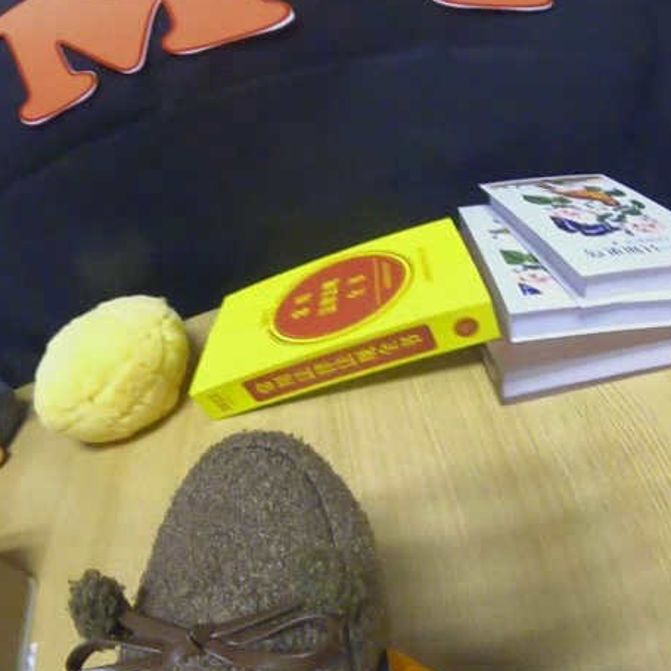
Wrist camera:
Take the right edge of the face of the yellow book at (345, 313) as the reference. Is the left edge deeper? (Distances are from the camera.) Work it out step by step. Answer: Normal (right, down, forward): (-0.41, -0.72, -0.56)
Result: yes
